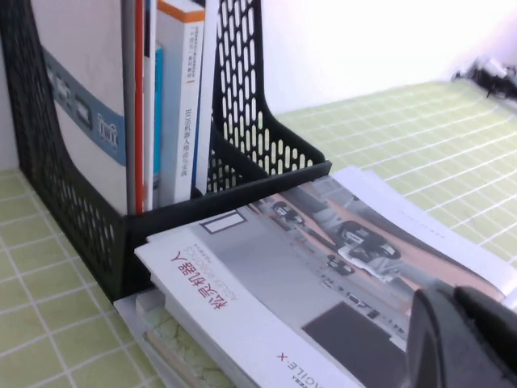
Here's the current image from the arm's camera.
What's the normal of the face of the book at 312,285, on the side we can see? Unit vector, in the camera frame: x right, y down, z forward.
[0.19, -0.82, -0.54]

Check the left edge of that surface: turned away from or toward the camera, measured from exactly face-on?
toward the camera

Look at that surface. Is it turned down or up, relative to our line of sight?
up

